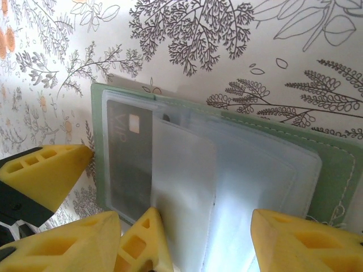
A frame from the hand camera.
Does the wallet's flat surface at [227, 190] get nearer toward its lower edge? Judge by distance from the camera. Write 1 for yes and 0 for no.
0
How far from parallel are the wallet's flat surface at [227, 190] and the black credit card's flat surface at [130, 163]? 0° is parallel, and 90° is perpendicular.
7°
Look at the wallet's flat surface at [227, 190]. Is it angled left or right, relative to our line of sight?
left
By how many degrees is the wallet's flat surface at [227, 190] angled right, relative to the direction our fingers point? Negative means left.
-30
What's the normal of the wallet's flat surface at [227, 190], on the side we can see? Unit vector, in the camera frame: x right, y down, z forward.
x=-0.50, y=0.25, z=-0.83
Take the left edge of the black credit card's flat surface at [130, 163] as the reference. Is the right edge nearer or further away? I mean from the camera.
nearer
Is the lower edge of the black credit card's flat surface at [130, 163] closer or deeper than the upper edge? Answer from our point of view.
deeper
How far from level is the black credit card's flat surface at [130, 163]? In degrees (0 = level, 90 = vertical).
4°
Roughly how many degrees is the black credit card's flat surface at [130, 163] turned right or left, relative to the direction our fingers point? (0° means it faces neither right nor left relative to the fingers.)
left by 37°
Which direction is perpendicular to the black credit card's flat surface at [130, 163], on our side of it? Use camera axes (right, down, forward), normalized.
x=-0.60, y=0.23, z=-0.76
